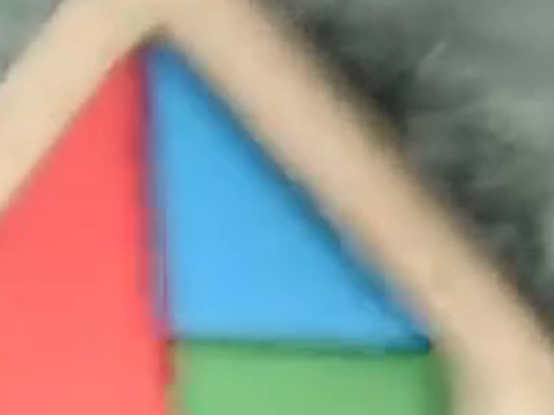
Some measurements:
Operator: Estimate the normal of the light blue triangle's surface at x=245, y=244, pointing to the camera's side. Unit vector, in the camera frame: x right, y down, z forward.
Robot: x=-0.48, y=0.08, z=-0.87
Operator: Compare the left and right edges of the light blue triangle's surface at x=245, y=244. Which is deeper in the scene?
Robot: The left edge
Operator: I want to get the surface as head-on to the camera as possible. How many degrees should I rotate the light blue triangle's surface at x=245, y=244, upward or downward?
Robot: Turn it 7 degrees upward
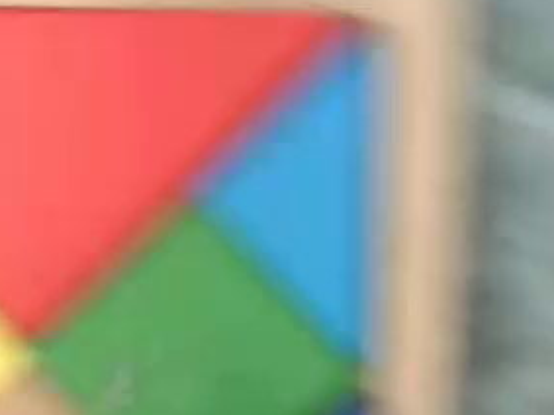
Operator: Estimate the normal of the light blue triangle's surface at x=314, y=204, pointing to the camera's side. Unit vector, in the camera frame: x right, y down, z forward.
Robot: x=0.11, y=-0.08, z=-0.99
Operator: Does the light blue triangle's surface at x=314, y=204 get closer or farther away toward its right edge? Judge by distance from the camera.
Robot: Farther away
